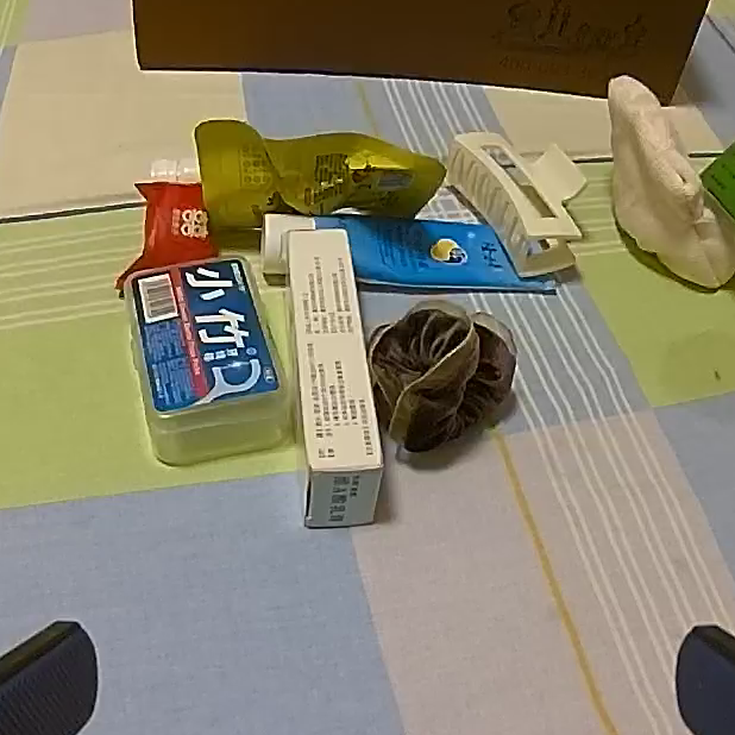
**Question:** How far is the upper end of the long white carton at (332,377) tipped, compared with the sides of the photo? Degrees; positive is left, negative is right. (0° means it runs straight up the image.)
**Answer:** 7

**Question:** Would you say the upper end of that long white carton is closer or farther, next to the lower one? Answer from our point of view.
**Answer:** farther

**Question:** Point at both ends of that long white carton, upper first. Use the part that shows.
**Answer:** (315,229) and (351,525)

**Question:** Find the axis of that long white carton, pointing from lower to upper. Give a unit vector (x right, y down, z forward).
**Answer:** (-0.12, -0.80, 0.58)

